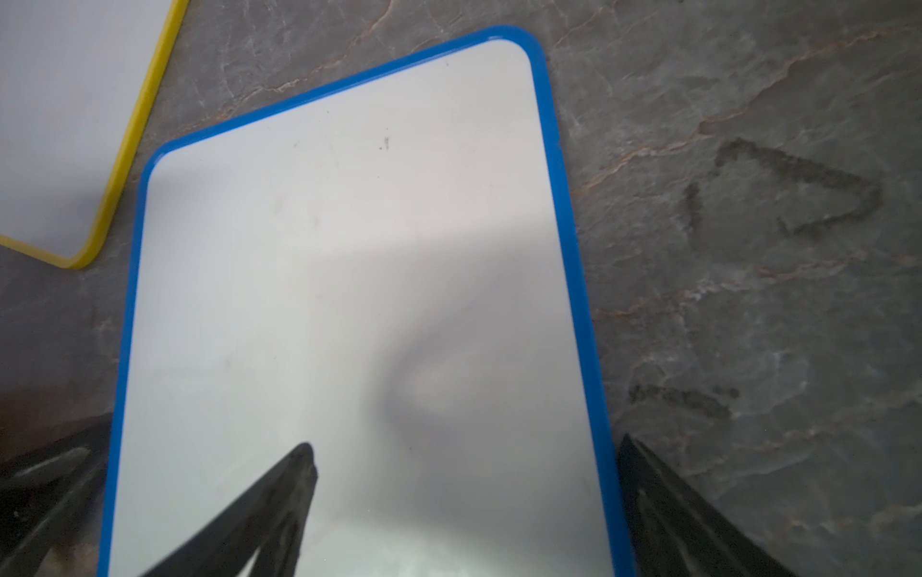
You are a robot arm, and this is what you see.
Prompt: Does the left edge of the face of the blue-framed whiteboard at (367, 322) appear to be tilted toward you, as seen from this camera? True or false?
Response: False.

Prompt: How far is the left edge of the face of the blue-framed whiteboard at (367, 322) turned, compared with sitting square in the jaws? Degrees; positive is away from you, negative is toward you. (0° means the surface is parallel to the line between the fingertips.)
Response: 16

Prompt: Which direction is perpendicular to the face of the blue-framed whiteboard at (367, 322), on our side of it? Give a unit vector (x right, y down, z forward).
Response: (-0.28, -0.16, -0.95)

